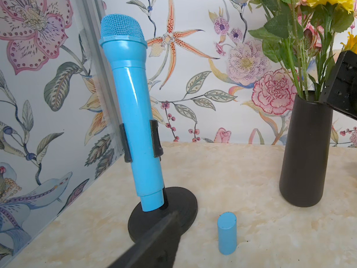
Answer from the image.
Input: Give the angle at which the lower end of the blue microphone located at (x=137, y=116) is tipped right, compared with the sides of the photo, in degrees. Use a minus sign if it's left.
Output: 10
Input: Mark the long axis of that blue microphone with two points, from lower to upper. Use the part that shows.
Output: (x=154, y=209) and (x=119, y=14)
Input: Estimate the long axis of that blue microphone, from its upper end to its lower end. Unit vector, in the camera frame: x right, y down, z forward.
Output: (0.18, 0.98, 0.07)
